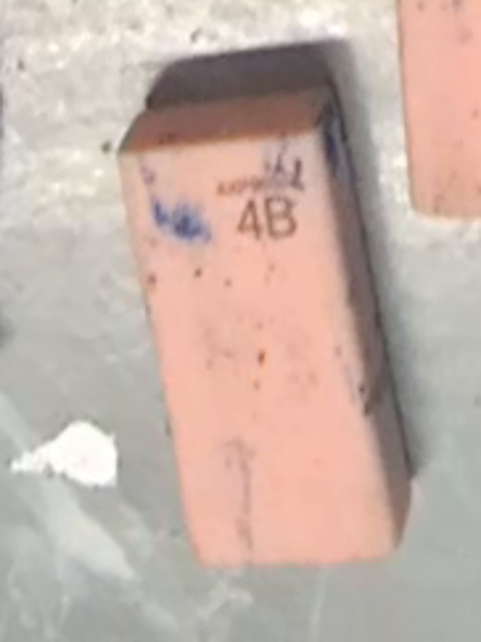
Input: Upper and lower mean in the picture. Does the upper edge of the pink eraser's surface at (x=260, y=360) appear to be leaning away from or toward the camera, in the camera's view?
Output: Toward
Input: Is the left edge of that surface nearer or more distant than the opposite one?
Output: More distant
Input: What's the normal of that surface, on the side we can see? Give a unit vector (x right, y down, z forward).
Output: [-0.26, 0.54, -0.80]
